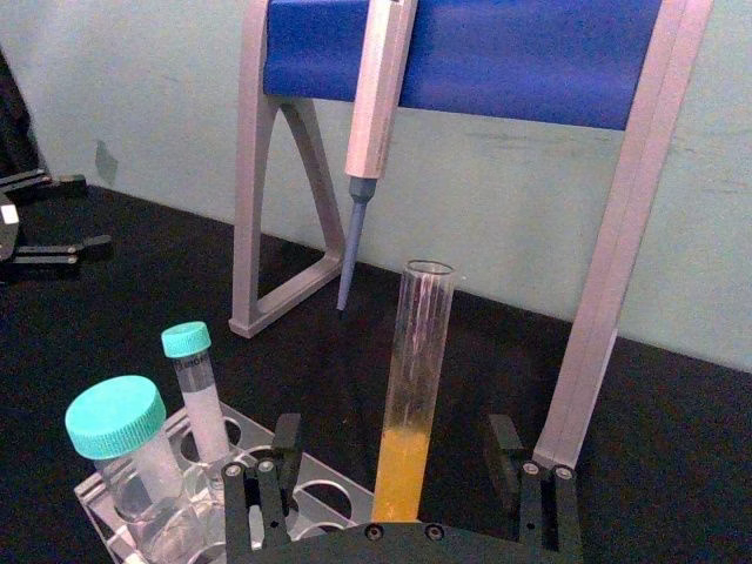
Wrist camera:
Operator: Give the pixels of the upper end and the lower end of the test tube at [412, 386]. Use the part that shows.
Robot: [431, 261] and [391, 524]
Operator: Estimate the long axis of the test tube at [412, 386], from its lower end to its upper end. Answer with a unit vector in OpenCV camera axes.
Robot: [0.11, -0.95, -0.30]
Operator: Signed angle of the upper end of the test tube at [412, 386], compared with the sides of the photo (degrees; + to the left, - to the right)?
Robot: -9
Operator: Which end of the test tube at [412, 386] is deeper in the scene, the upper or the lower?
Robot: Lower.
